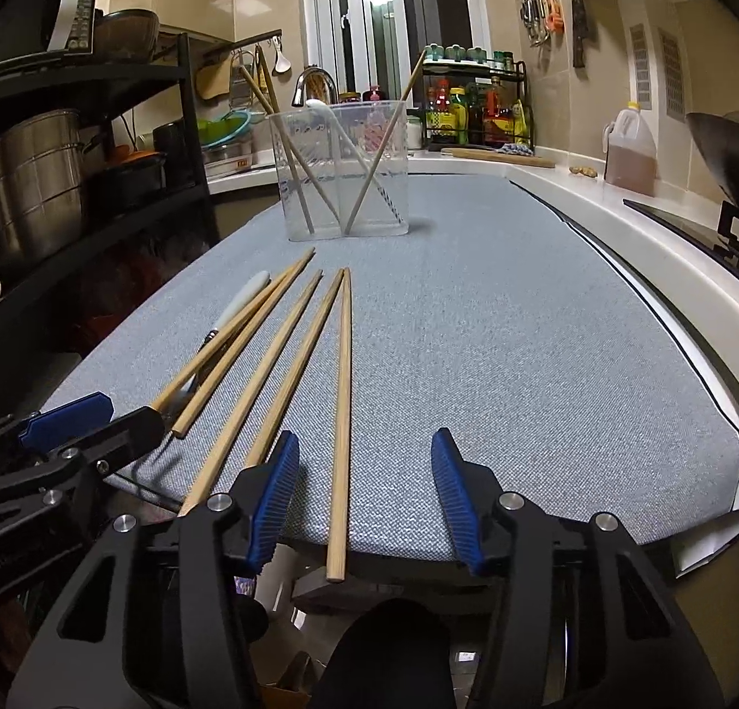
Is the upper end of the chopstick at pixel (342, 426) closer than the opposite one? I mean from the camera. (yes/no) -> no
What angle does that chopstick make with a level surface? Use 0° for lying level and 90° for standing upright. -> 1°
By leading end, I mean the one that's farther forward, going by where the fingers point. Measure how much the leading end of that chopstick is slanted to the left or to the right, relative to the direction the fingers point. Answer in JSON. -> {"direction": "left", "degrees": 1}
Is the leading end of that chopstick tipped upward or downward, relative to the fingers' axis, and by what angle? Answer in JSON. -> {"direction": "up", "degrees": 23}
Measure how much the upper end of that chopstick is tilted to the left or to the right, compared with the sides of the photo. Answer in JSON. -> {"direction": "right", "degrees": 2}
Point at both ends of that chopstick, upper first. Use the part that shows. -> (348, 268) and (339, 582)
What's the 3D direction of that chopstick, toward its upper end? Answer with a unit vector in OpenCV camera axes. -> [-0.03, -0.60, 0.80]
